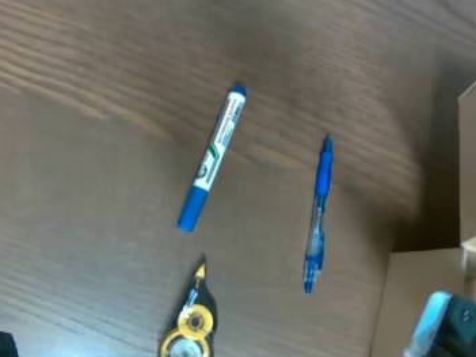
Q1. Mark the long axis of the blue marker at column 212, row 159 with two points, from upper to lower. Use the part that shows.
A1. column 242, row 86 and column 184, row 230

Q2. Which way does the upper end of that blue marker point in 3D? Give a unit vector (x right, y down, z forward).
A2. x=0.35, y=-0.91, z=0.23

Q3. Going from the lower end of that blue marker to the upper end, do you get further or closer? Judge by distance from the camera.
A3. Further.

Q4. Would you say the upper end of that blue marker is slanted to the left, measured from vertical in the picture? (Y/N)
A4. N

